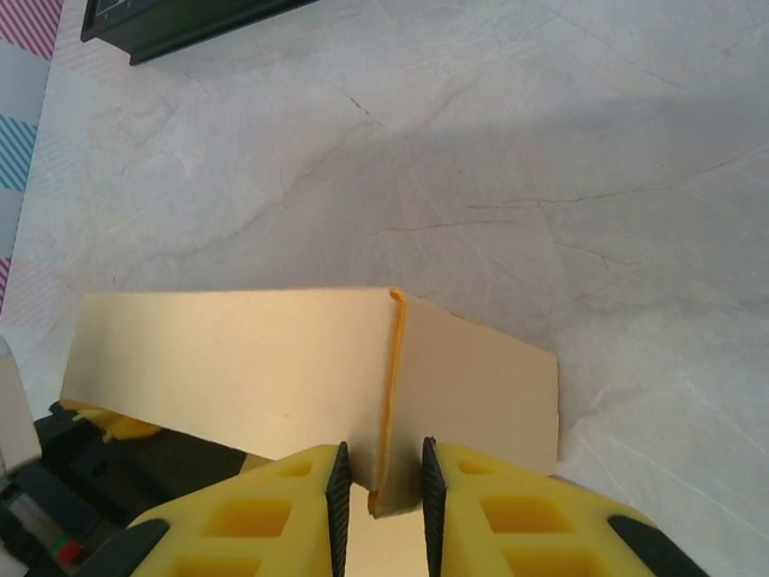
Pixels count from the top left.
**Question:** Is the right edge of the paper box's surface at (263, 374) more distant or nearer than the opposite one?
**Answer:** Nearer.

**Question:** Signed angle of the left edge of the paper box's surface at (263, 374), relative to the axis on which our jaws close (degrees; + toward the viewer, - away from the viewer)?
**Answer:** -37

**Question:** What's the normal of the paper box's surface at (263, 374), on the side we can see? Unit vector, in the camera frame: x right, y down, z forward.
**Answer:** x=-0.60, y=-0.20, z=-0.77

